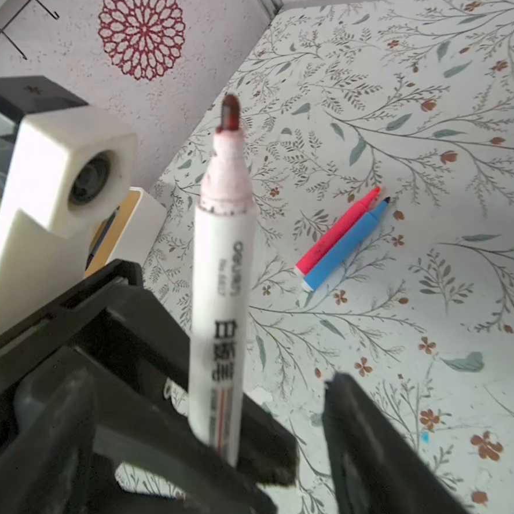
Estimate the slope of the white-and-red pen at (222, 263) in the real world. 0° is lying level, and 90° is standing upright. 42°.
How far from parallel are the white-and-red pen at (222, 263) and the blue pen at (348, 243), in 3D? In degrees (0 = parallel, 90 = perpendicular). 44°.
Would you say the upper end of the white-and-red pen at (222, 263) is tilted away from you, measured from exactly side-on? No.
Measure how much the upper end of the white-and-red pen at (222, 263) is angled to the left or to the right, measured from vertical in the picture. 4° right.
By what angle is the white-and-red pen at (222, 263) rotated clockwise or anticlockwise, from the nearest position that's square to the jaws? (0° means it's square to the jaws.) 3° clockwise.
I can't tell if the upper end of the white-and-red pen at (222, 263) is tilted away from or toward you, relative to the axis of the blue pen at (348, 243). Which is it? Toward.
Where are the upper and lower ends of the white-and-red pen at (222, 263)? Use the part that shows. (232, 95) and (210, 463)
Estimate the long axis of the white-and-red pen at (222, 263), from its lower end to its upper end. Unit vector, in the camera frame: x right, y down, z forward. (0.09, -0.88, -0.46)
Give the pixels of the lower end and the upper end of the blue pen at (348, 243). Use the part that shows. (307, 286) and (390, 199)
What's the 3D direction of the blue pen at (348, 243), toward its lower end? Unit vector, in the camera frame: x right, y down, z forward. (-0.71, 0.70, 0.09)
